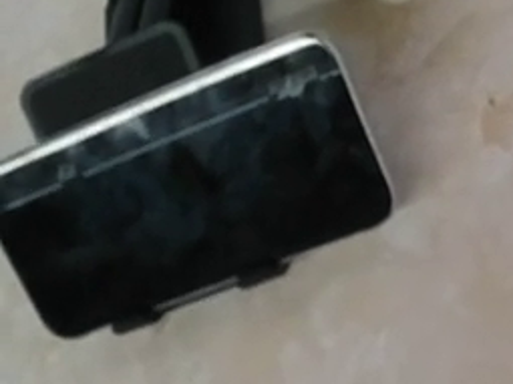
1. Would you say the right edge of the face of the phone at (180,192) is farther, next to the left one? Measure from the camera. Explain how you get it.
Normal (right, down, forward): [-0.28, 0.28, -0.92]
Result: No.
